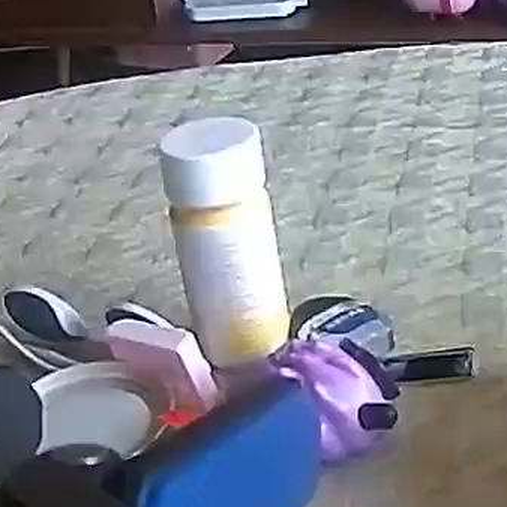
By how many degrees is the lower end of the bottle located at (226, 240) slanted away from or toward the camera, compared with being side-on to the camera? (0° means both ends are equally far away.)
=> away from the camera by 26°
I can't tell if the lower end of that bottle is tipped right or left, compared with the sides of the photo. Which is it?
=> right
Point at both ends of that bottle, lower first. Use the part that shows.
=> (251, 363) and (206, 117)
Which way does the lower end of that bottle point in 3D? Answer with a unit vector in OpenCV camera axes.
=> (0.15, 0.88, 0.45)
